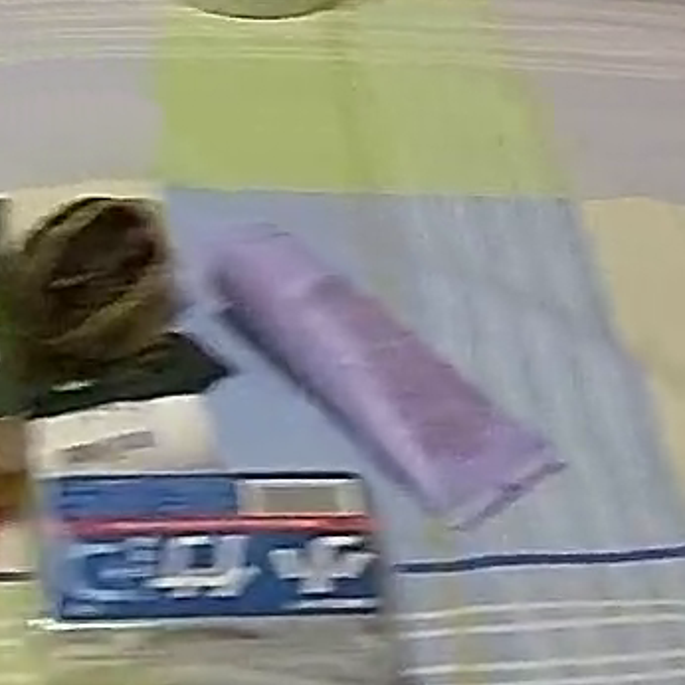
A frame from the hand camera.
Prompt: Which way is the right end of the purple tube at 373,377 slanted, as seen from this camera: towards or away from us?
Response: Towards.

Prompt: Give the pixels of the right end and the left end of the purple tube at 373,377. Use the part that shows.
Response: 521,510 and 223,245

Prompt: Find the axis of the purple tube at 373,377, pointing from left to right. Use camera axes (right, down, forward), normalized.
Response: x=0.71, y=0.62, z=-0.34

